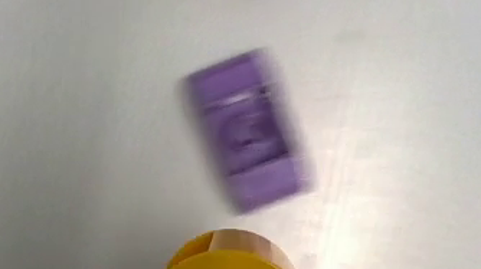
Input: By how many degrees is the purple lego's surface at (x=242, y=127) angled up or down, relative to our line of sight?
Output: Up by 7°
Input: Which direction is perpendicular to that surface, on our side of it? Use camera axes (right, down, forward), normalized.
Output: x=-0.03, y=-0.12, z=-0.99
